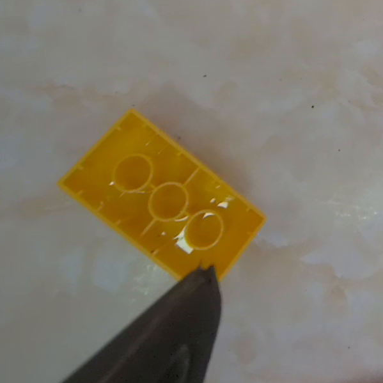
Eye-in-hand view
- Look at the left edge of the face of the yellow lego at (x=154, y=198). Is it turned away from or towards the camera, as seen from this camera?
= Away from the camera.
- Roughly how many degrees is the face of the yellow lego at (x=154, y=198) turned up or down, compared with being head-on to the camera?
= 0°.
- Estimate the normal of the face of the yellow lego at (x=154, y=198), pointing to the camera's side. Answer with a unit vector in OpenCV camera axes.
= x=-0.15, y=-0.01, z=-0.99
